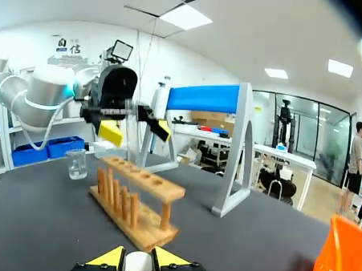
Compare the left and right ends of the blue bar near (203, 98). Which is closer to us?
right
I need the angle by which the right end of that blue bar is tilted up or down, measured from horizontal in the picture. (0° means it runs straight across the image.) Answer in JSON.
{"direction": "down", "degrees": 1}
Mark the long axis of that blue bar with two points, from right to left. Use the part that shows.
(240, 100) and (165, 99)
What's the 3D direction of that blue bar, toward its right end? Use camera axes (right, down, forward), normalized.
(0.72, 0.12, -0.68)
